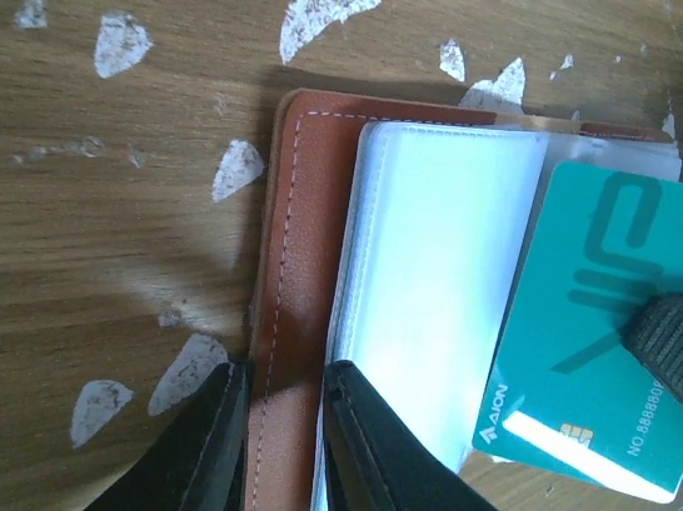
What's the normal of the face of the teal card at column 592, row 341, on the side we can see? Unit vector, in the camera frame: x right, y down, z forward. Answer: (-0.19, 0.21, -0.96)
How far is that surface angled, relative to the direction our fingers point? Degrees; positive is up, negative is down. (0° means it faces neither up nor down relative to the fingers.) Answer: 18
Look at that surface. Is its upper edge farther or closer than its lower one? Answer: closer
